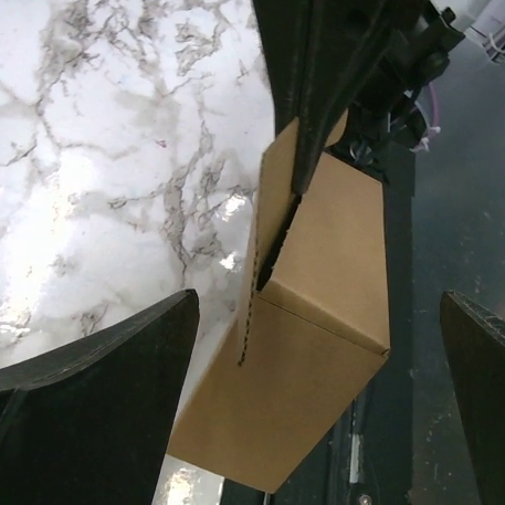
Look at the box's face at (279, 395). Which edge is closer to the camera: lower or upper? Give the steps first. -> Normal (right, down, forward): (-0.23, 0.48, -0.84)
Result: Upper.
